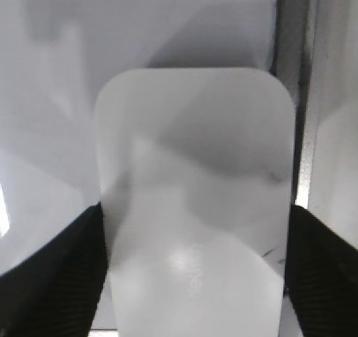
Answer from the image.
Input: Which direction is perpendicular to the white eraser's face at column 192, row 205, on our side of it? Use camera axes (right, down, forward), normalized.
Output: (-0.07, 0.35, -0.93)
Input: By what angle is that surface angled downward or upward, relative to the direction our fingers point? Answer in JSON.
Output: {"direction": "up", "degrees": 6}
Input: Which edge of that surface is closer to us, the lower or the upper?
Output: The upper edge
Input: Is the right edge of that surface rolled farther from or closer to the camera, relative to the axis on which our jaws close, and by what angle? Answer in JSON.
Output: {"direction": "closer", "degrees": 3}
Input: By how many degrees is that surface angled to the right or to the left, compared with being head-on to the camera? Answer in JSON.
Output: {"direction": "left", "degrees": 2}
